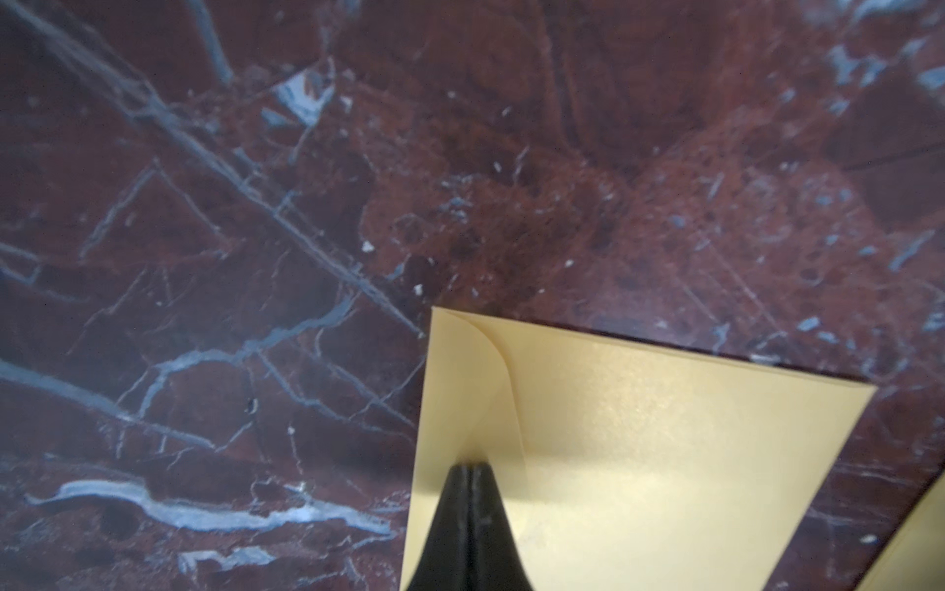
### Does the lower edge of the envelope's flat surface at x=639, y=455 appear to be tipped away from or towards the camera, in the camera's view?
away from the camera

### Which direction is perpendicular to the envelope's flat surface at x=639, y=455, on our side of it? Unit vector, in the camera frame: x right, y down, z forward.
x=-0.06, y=0.28, z=-0.96

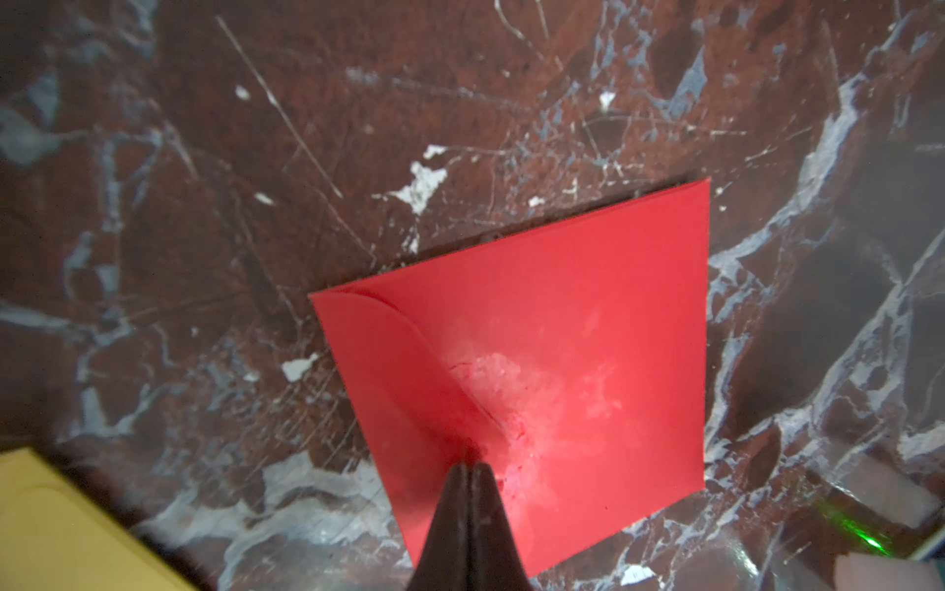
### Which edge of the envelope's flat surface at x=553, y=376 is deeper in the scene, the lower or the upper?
the lower edge

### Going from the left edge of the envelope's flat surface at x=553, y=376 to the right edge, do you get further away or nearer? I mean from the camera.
further away

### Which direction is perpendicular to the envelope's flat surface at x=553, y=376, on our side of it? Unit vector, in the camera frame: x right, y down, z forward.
x=0.27, y=0.24, z=-0.93

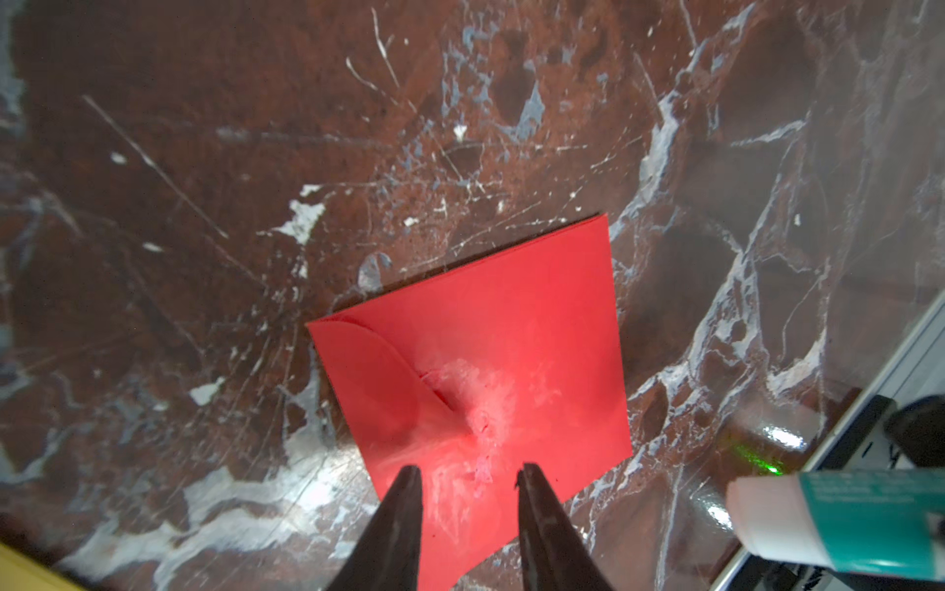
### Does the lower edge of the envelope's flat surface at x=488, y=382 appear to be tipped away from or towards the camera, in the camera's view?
away from the camera

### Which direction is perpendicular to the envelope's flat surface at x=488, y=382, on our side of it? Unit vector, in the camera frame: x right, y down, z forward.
x=0.41, y=0.17, z=-0.89

